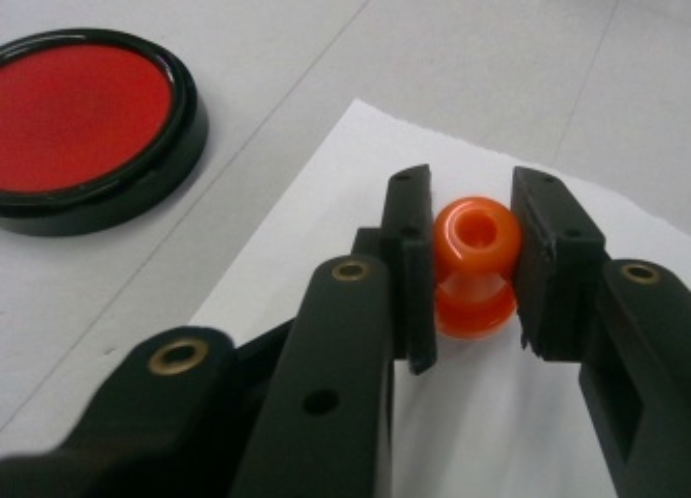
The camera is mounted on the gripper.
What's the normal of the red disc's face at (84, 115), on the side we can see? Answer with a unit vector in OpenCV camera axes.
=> [-0.09, -0.44, -0.89]
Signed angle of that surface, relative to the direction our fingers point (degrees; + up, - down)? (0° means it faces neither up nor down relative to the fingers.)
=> 44
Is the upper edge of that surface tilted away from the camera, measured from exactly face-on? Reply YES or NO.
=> YES
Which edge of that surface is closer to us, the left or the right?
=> right
